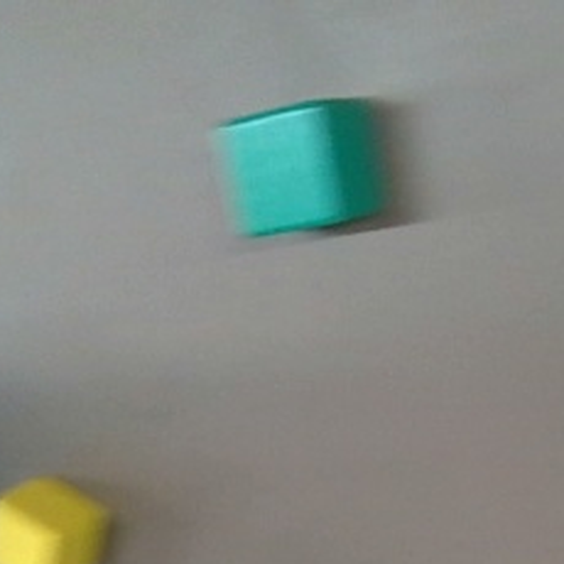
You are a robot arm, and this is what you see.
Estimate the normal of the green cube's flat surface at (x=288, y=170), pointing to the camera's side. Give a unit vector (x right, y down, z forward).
[-0.48, 0.16, -0.86]
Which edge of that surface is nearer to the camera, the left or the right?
The right edge
